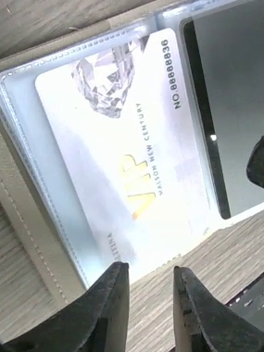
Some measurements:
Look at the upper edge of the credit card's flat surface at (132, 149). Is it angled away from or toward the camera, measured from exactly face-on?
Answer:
toward the camera
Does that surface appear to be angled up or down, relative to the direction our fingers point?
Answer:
up
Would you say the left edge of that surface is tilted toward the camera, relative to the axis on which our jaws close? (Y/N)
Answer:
Y
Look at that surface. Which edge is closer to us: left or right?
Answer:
the left edge
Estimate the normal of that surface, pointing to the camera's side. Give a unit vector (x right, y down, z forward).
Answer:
x=0.39, y=0.31, z=-0.87
